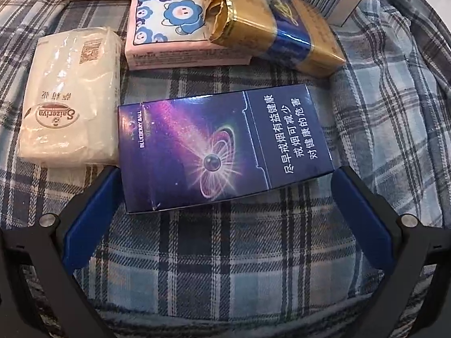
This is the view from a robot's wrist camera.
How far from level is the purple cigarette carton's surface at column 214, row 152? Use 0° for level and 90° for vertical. 1°
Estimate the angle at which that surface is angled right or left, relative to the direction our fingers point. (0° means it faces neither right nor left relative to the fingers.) right by 7°
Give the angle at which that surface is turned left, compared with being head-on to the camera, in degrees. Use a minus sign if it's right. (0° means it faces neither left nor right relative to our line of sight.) -3
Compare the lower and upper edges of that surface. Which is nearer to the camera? lower
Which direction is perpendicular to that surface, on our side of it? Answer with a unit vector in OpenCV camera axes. (0.09, -0.19, -0.98)
